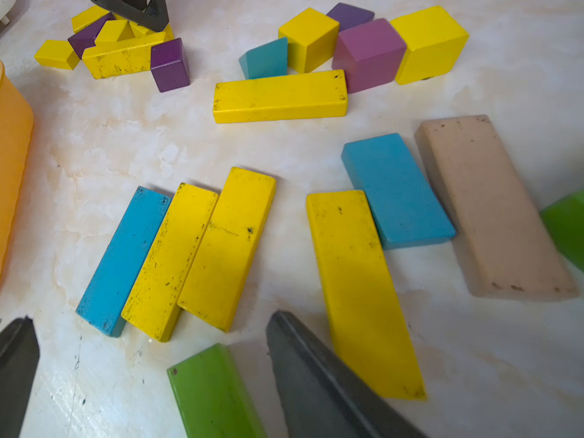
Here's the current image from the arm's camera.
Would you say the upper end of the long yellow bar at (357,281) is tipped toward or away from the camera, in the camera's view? Away.
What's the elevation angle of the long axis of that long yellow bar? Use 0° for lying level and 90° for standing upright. 1°.
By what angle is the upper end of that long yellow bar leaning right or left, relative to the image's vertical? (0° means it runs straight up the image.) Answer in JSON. {"direction": "left", "degrees": 16}
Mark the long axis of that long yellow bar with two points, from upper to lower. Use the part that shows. (330,189) and (390,397)
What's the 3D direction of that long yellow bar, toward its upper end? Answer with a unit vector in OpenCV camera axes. x=-0.15, y=-0.92, z=0.37
